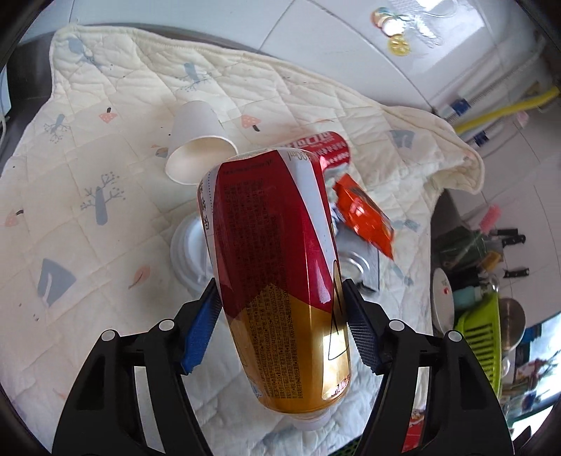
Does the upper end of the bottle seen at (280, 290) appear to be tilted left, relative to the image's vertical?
yes
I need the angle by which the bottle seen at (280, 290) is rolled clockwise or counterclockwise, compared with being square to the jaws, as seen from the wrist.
12 degrees counterclockwise
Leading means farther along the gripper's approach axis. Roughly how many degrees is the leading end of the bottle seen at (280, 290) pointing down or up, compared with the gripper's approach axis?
73 degrees up
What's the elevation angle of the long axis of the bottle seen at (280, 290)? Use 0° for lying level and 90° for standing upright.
15 degrees
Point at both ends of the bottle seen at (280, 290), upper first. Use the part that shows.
(253, 151) and (312, 425)
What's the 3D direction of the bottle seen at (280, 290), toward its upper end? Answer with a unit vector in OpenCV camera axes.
(-0.20, -0.98, 0.03)
